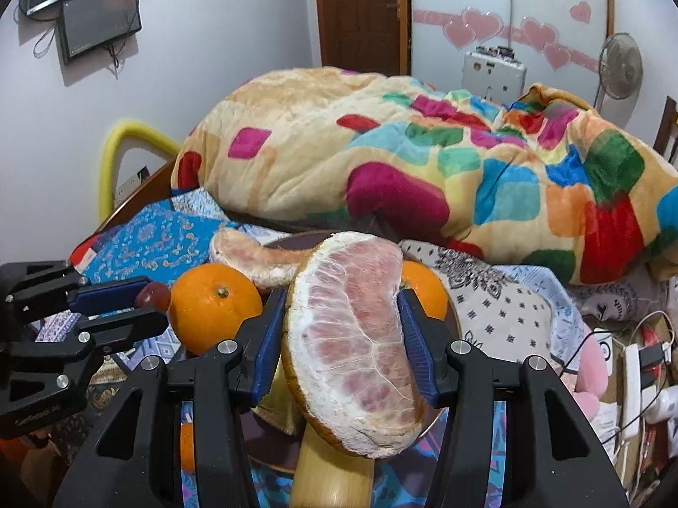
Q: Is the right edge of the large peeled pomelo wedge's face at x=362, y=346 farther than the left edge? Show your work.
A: Normal (right, down, forward): [0.29, -0.59, -0.75]
Result: Yes.
